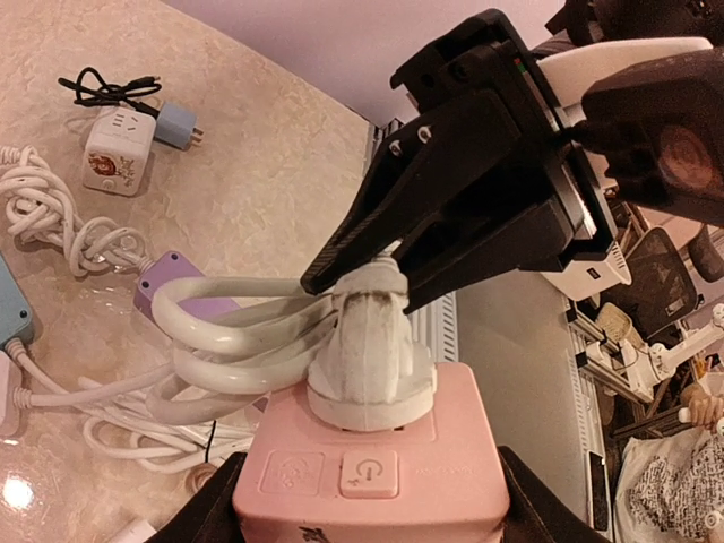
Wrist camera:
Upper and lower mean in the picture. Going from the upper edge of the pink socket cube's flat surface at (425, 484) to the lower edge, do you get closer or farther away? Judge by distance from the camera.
Closer

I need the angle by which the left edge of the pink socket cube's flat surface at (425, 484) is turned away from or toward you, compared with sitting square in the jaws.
0°

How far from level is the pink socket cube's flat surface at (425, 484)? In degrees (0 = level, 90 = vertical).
46°

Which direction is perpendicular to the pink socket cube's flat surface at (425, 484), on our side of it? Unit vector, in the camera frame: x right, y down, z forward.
(-0.02, -0.90, -0.43)

